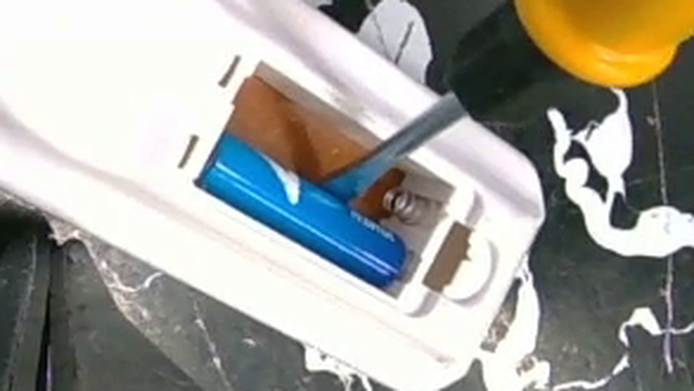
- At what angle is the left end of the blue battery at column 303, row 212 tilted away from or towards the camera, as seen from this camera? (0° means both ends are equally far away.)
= 35° towards.
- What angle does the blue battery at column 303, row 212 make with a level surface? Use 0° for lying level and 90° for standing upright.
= 2°.
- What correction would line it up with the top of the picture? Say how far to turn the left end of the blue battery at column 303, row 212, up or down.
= Turn it 31° down.
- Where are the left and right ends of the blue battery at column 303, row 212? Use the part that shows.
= column 210, row 157 and column 400, row 270
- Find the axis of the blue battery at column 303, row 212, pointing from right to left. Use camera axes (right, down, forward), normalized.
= x=-0.68, y=-0.44, z=-0.58
